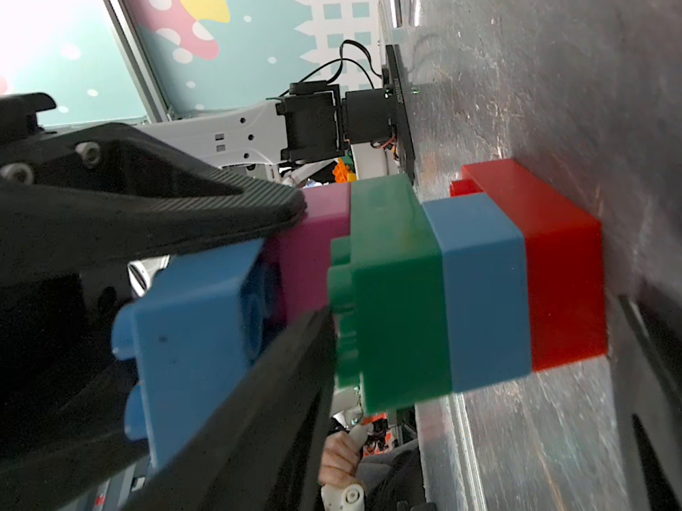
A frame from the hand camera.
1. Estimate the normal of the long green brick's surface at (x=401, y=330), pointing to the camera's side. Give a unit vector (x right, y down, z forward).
x=-0.01, y=0.33, z=-0.94
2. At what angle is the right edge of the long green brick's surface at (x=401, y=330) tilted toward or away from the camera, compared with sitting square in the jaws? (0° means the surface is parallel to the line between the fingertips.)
away by 14 degrees
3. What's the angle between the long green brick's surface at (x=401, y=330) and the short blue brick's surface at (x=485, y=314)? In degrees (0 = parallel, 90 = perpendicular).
2 degrees
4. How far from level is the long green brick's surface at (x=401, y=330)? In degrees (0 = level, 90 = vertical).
90 degrees
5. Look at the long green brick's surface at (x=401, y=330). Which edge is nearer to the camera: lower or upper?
upper
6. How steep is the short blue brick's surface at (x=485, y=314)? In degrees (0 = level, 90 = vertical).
89 degrees
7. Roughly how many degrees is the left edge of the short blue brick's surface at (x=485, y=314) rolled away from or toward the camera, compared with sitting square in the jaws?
toward by 15 degrees
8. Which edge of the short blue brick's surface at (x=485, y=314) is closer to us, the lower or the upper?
upper
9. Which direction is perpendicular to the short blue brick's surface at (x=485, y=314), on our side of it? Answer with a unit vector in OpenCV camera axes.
x=0.01, y=0.35, z=-0.94
